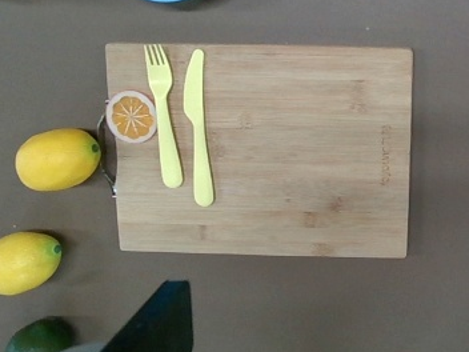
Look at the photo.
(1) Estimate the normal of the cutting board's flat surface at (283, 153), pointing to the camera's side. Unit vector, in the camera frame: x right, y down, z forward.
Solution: [-0.26, 0.30, -0.92]
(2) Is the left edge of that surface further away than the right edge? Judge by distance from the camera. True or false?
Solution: True.
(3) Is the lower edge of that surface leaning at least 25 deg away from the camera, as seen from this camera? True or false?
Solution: False.
